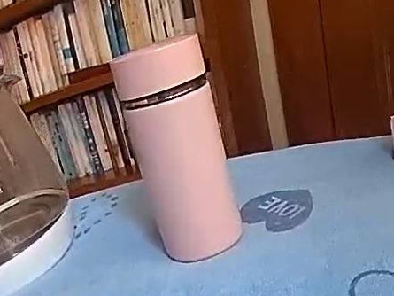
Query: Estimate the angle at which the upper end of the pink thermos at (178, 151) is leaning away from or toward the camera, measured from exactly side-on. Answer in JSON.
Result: {"direction": "toward", "degrees": 17}
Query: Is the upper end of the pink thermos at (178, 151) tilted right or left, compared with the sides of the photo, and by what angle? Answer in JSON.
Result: {"direction": "left", "degrees": 14}
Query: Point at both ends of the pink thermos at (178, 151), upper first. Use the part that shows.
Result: (154, 43) and (207, 259)
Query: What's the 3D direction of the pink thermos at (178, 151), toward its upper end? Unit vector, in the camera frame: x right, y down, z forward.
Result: x=-0.24, y=-0.93, z=-0.28
